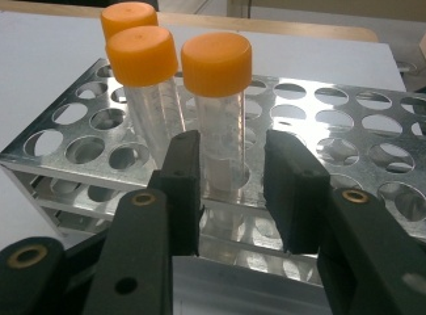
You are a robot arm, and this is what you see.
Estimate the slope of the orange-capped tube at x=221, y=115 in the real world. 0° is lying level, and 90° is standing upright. 85°.
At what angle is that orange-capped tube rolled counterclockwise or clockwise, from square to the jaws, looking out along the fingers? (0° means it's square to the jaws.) Counterclockwise by 7°.
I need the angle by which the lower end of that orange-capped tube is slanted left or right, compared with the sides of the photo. Right by 5°.
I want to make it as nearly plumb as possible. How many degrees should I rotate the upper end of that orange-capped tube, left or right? Turn it right by 4°.
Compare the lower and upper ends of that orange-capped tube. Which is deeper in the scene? The lower end.
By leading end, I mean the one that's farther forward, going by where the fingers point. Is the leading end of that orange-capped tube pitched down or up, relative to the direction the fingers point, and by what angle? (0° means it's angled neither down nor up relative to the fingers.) Down by 59°.
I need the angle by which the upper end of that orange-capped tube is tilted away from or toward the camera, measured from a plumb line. Toward the camera by 3°.
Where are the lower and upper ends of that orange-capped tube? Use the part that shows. x=227, y=191 and x=213, y=32
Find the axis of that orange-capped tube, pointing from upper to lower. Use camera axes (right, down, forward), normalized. (0.09, 0.65, 0.76)
